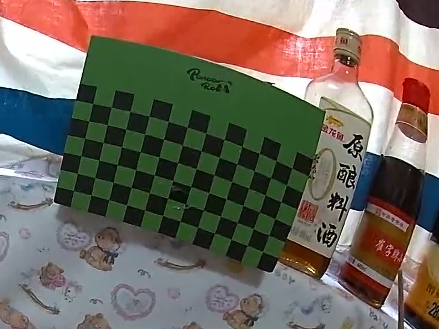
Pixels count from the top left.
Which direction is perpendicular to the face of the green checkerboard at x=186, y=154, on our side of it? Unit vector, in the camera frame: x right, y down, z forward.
(0.15, 0.05, -0.99)

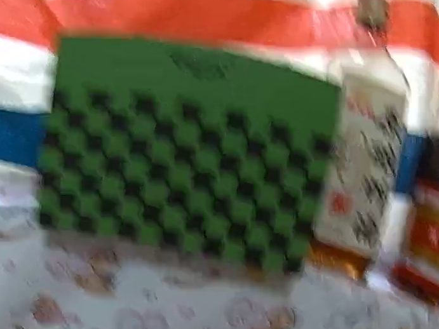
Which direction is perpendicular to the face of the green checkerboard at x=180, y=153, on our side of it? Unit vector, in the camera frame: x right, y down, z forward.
(0.08, 0.03, -1.00)

